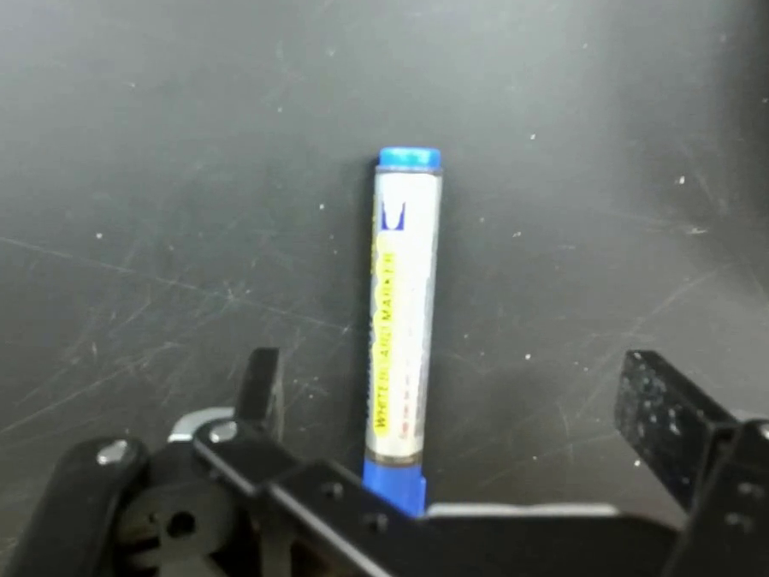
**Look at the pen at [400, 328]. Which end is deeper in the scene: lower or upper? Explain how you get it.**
Ends: lower [391, 513]; upper [410, 147]
Axis, upper to lower (right, down, forward): [-0.04, 0.96, 0.28]
Result: The lower end.

